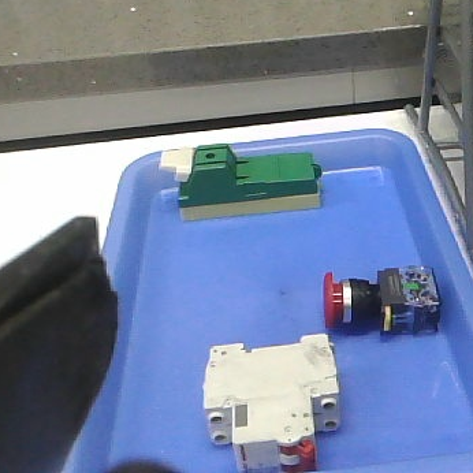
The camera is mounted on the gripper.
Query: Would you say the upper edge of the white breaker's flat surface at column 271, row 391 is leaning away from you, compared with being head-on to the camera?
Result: yes
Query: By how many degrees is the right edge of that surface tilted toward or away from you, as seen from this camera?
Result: 6 degrees toward me
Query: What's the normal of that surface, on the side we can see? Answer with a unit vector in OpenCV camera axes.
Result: (-0.11, -0.73, -0.67)
